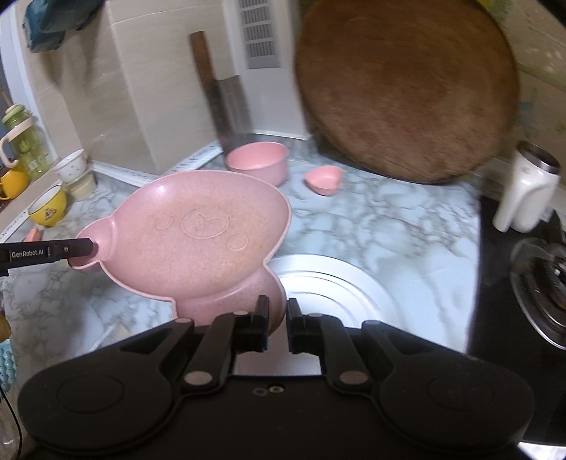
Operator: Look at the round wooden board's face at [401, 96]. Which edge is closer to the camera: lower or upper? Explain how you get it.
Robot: Normal (right, down, forward): x=-0.44, y=0.67, z=-0.60
Result: the upper edge
